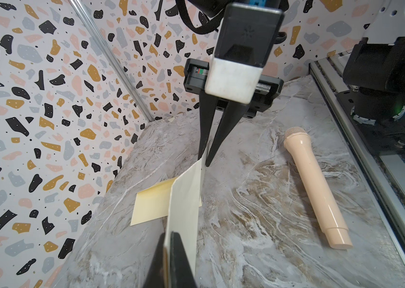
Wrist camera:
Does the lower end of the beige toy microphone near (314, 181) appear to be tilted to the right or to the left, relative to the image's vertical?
Right
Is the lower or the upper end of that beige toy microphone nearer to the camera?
Lower
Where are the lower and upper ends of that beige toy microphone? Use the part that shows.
(343, 249) and (291, 127)
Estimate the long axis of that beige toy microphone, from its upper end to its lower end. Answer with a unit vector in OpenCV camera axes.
[-0.07, 0.69, -0.72]
